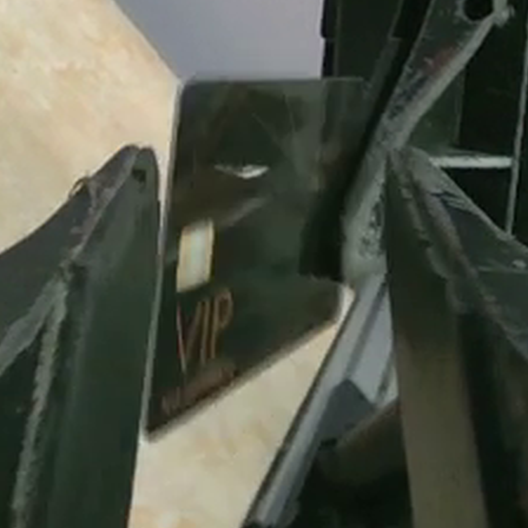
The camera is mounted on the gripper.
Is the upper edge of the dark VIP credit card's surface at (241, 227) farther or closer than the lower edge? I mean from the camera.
closer
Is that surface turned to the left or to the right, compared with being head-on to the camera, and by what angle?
to the right by 62°
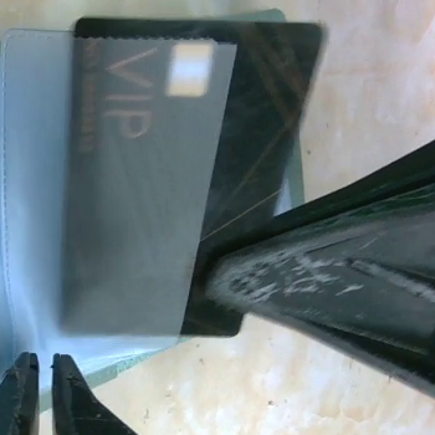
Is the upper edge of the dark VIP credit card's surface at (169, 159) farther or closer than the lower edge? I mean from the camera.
closer
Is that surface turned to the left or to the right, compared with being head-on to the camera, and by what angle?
to the right by 11°
